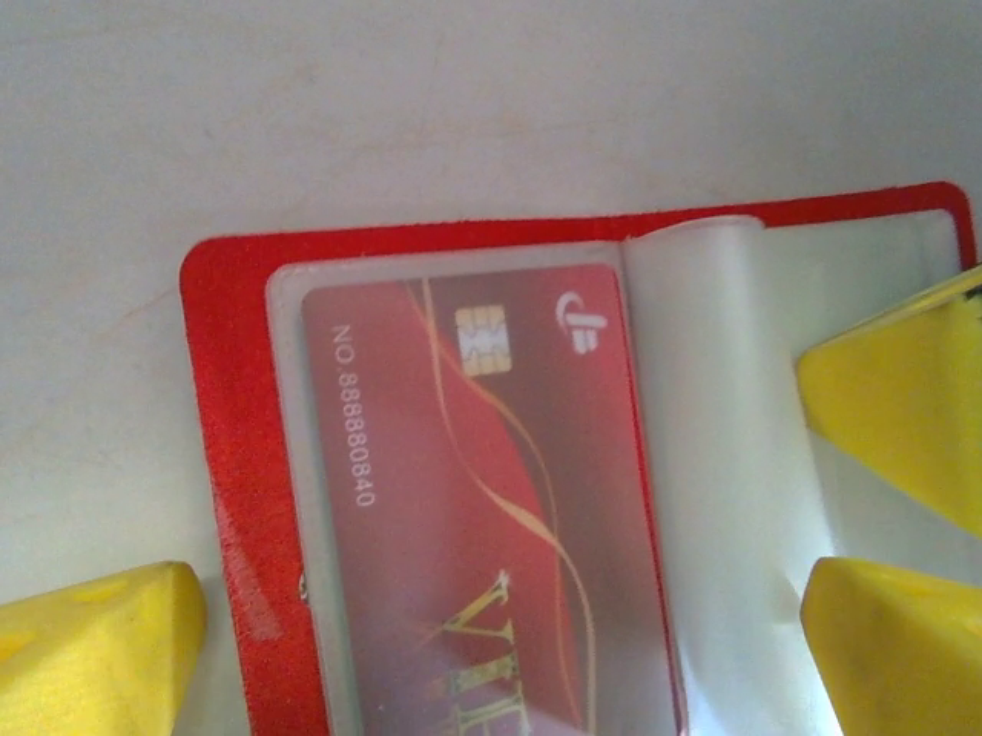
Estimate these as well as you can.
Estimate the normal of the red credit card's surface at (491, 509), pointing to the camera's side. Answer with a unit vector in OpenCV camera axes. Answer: x=0.26, y=-0.05, z=-0.97
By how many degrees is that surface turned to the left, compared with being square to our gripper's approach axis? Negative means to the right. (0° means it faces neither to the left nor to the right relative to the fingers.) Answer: -18
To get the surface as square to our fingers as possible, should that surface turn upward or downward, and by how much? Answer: turn it 29 degrees downward
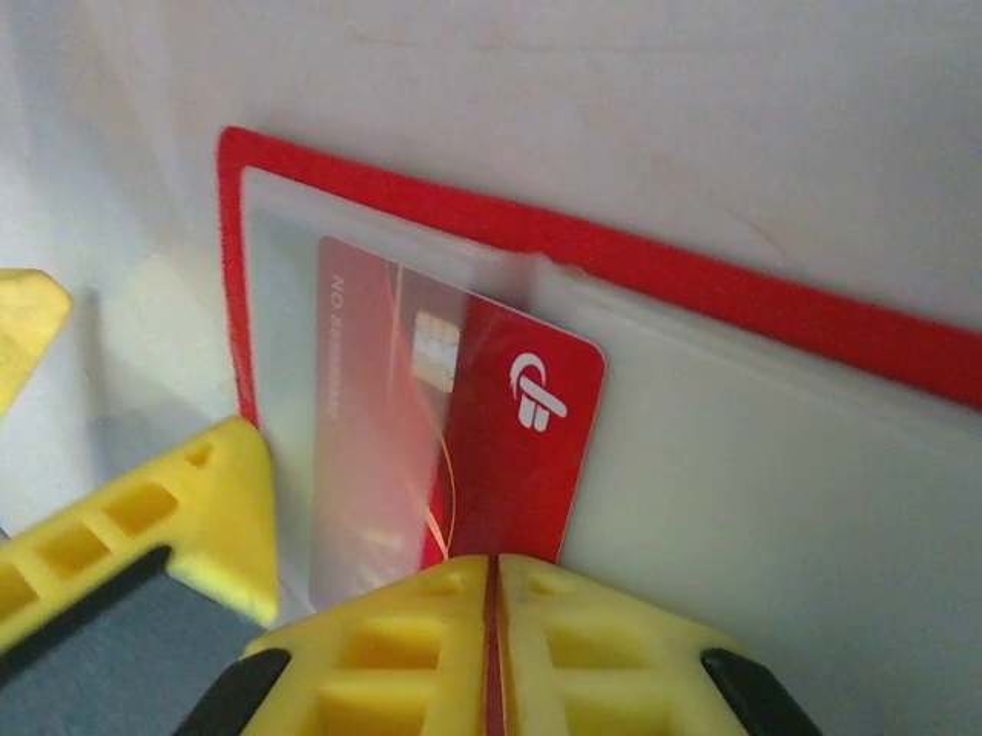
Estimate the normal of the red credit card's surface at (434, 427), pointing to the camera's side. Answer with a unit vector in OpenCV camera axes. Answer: x=-0.60, y=0.26, z=-0.75
